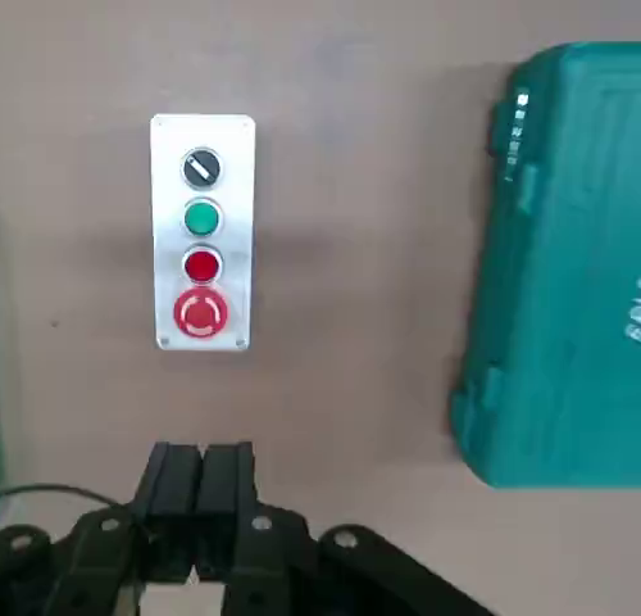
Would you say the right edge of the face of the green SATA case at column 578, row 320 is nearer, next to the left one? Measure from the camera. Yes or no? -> No
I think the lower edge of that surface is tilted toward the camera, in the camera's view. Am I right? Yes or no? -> No
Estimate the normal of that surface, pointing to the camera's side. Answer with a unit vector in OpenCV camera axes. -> x=0.17, y=0.28, z=-0.94
